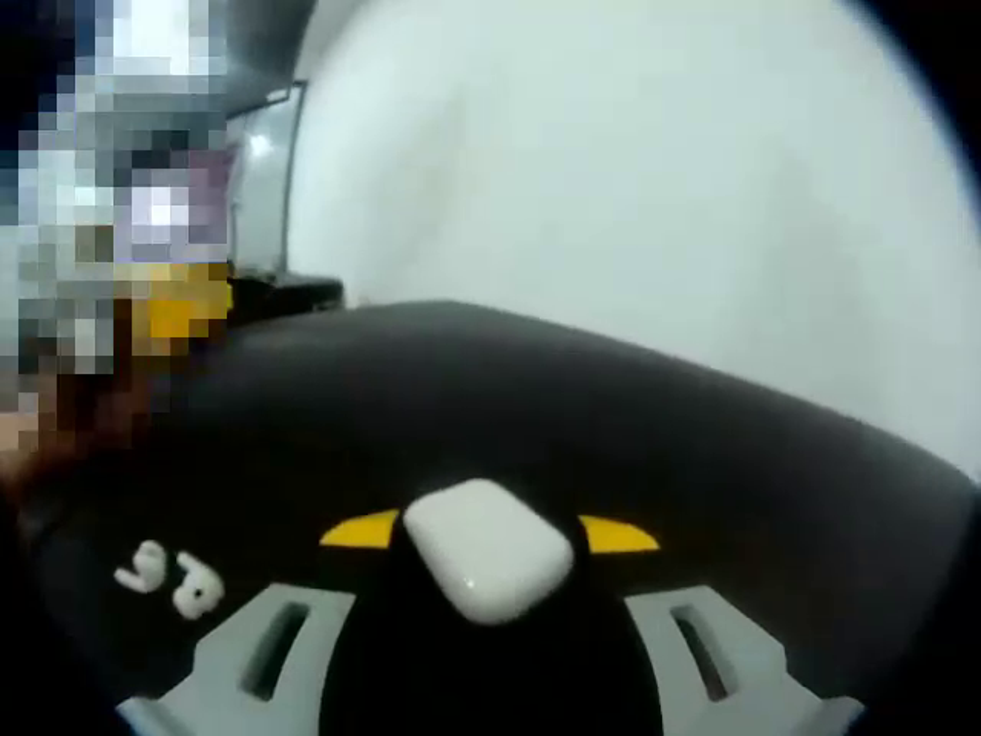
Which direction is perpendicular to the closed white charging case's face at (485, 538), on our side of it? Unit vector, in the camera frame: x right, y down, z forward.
x=0.00, y=-0.91, z=-0.41
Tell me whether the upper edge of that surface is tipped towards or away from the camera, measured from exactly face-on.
Away.
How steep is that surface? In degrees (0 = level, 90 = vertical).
6 deg.
